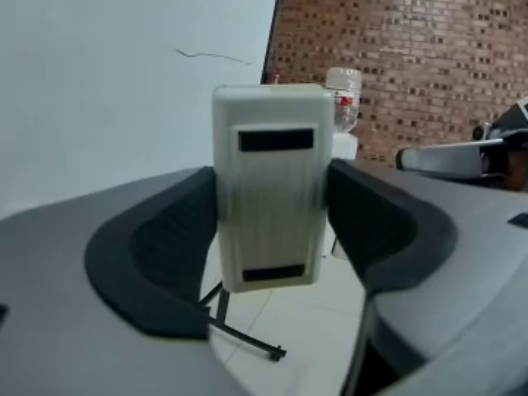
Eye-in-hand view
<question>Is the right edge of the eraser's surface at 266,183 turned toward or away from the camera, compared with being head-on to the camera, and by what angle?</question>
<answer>Away by 1°</answer>
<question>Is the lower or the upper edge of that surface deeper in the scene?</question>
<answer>Lower</answer>
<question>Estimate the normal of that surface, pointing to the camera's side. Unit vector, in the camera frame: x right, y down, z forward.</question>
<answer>x=0.01, y=0.50, z=-0.86</answer>
